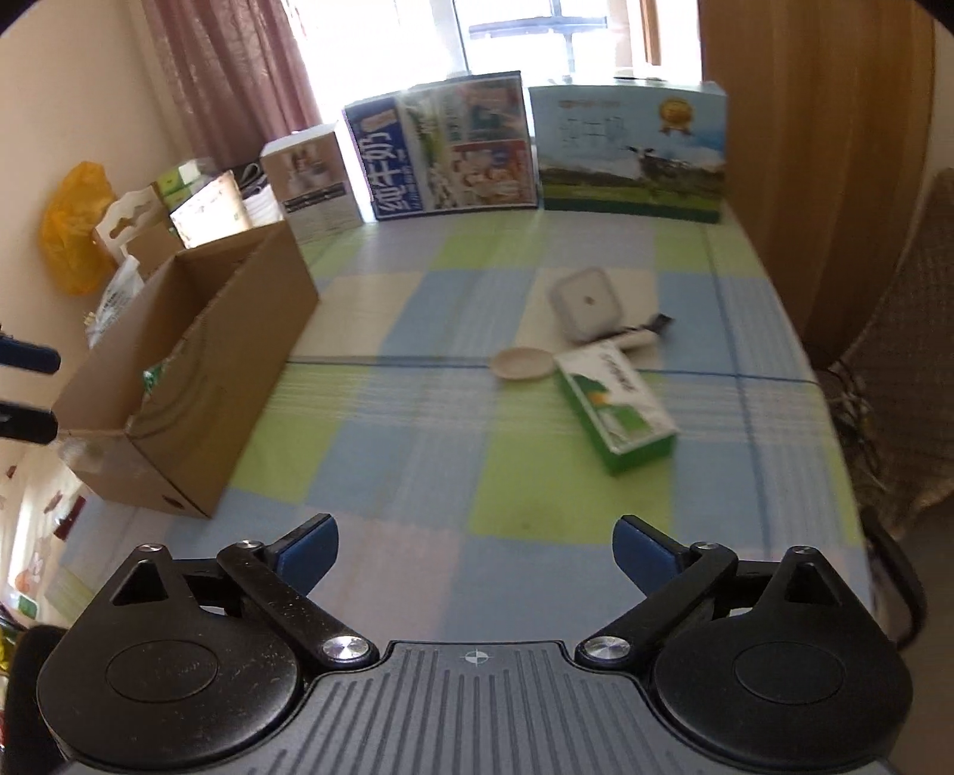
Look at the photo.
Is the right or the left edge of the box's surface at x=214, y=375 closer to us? left
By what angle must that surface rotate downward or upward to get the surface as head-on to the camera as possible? turn it 4° down
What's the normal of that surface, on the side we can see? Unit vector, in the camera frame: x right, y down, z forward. (0.99, -0.02, -0.17)
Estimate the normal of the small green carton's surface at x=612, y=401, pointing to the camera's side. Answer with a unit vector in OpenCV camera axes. (-0.21, -0.67, -0.71)
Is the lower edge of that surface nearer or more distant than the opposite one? nearer
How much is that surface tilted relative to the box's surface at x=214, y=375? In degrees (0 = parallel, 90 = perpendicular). 86°
